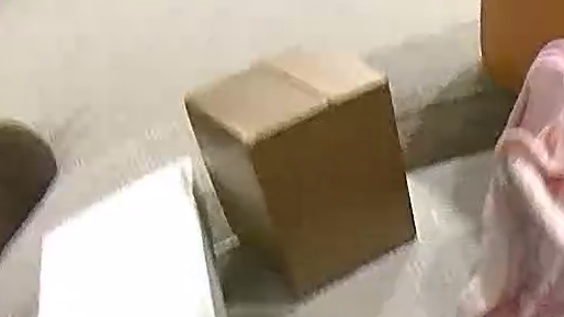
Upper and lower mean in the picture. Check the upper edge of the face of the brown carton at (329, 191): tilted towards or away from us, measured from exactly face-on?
Towards.

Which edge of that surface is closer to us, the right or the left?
Left.

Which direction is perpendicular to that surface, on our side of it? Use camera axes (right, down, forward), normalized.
[0.37, 0.30, -0.88]

